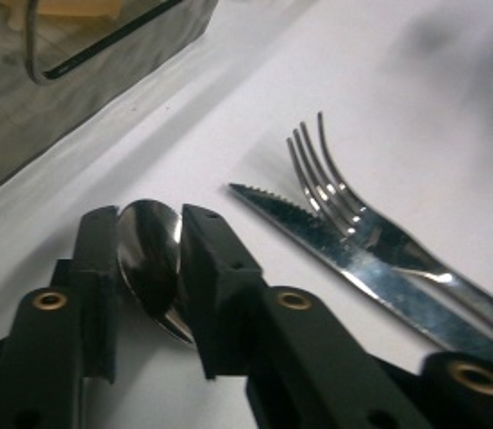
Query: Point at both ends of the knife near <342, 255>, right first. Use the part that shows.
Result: <491, 358> and <234, 180>
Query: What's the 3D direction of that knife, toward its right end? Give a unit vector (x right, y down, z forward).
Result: [0.80, 0.60, 0.07]
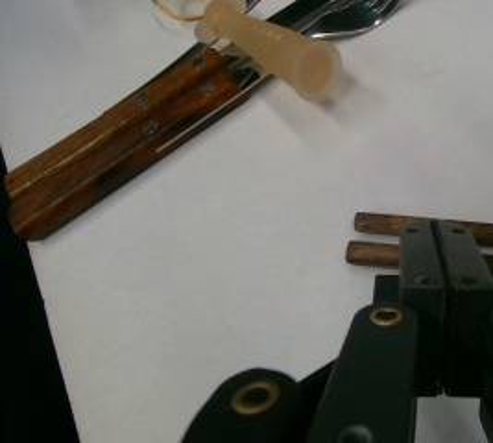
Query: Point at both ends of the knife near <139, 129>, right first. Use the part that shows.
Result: <250, 51> and <4, 224>
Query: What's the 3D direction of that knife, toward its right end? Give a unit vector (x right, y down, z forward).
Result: [0.76, -0.64, -0.11]
